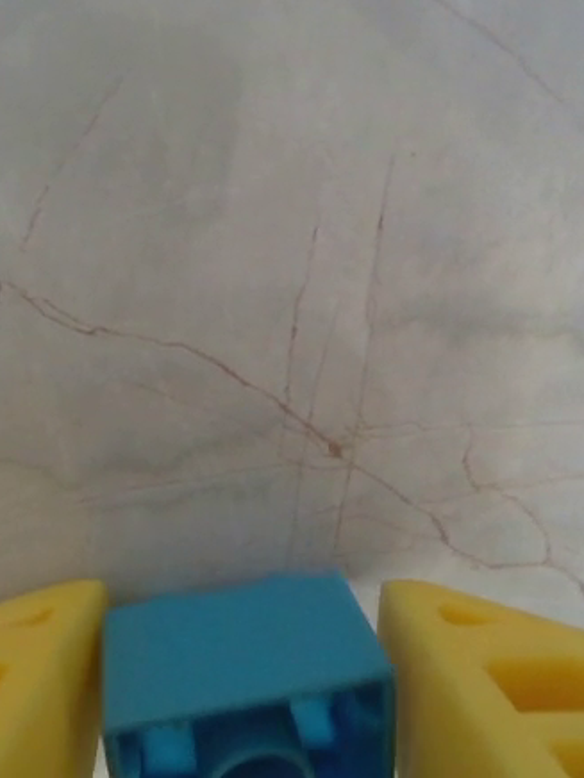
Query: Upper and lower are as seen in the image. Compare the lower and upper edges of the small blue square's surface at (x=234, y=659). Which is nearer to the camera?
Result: the lower edge
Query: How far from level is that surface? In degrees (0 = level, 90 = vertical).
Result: 87°
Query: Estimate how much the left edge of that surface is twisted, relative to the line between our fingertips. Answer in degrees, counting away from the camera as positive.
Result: 2
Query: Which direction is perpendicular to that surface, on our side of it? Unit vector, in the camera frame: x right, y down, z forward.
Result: [-0.02, -0.95, -0.30]
